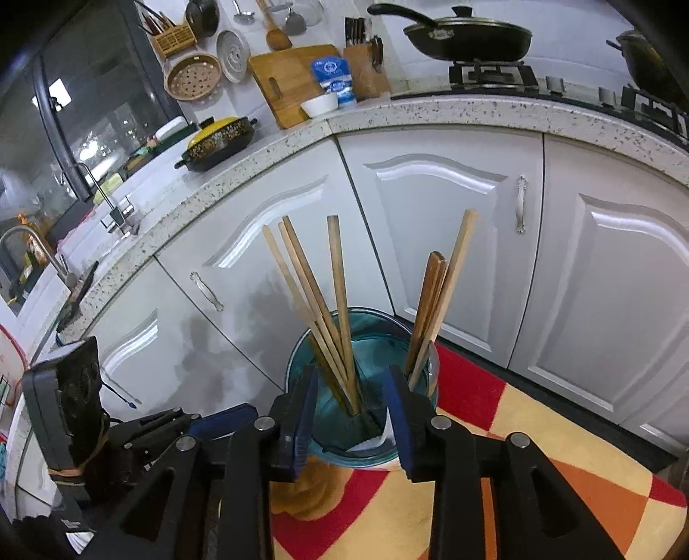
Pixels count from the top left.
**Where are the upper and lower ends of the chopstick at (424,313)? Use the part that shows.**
(439,252) and (405,374)

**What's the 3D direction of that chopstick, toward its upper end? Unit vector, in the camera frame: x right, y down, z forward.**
x=0.00, y=-0.80, z=-0.60

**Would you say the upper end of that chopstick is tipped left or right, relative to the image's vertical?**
Right.

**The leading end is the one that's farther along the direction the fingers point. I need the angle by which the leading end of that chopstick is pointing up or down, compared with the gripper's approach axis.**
62° down.

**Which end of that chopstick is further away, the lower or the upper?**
Lower.

